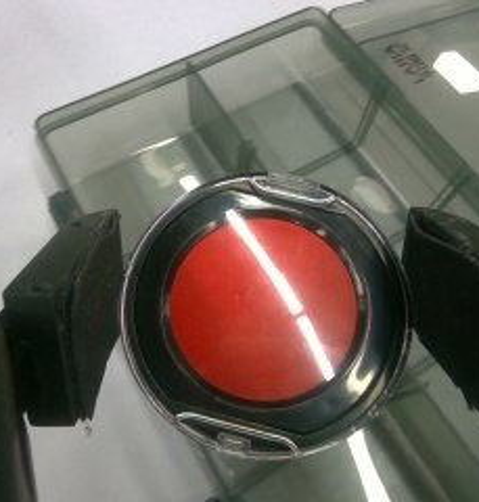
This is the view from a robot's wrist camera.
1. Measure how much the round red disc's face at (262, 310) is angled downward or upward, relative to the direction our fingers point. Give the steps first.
Normal (right, down, forward): x=0.00, y=-0.30, z=-0.95
Fingers: x=-0.03, y=-0.31, z=0.95
Result: 36 degrees up.
